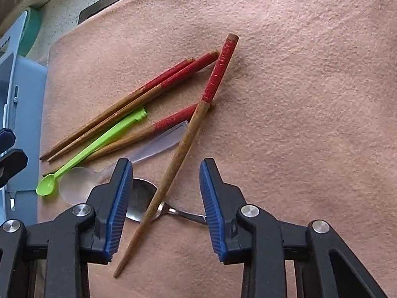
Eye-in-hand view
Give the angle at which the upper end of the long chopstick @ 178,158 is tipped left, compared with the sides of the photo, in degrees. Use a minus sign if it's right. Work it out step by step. Ends: upper 235,34; lower 115,277
Result: -26
